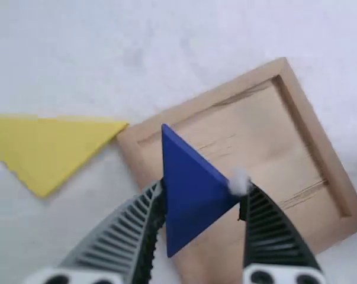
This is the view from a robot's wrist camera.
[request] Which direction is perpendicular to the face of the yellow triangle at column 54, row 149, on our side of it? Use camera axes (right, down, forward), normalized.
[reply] x=0.00, y=-0.12, z=-0.99
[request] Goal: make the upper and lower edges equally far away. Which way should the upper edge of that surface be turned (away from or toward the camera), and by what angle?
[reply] Turn it 6° toward the camera
